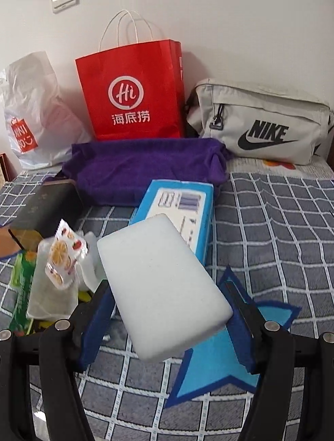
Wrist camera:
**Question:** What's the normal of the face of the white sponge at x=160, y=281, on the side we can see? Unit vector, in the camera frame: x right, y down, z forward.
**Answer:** [-0.15, -0.70, -0.70]

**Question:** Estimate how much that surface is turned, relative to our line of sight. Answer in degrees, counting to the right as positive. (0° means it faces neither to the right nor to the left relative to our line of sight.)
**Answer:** -12

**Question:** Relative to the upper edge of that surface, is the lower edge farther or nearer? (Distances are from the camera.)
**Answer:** Nearer

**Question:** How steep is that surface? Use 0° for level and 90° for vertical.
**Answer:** 4°

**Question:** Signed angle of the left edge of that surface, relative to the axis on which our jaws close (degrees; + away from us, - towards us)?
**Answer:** 9

